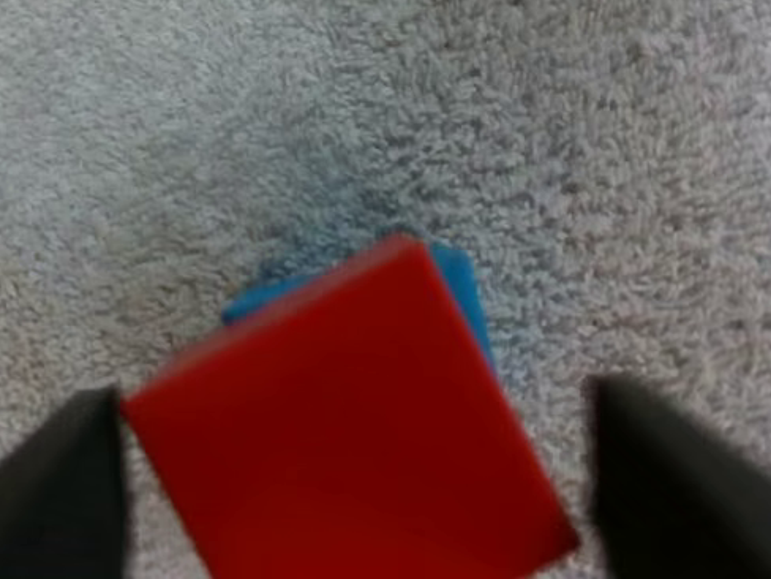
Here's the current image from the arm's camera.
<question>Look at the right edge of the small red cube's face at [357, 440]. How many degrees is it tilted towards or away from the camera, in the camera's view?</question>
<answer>away from the camera by 5 degrees</answer>
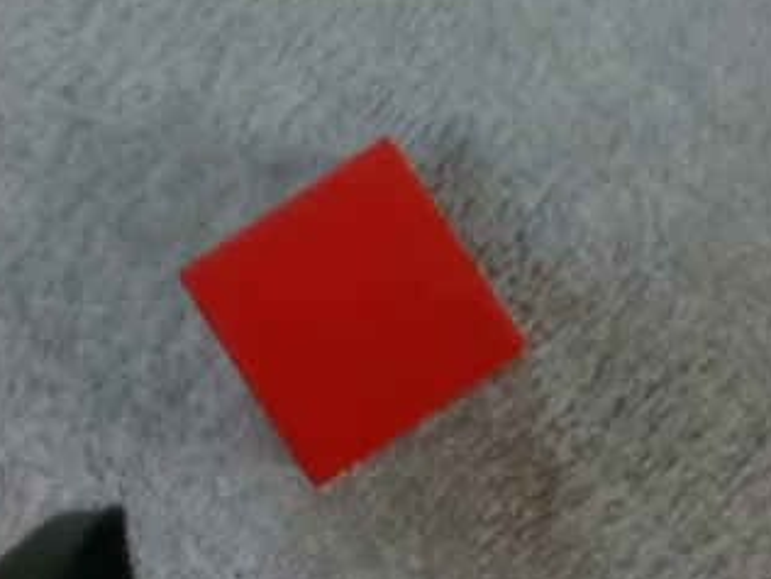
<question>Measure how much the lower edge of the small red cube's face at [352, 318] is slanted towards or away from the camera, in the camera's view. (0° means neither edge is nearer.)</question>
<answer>towards the camera by 6 degrees</answer>
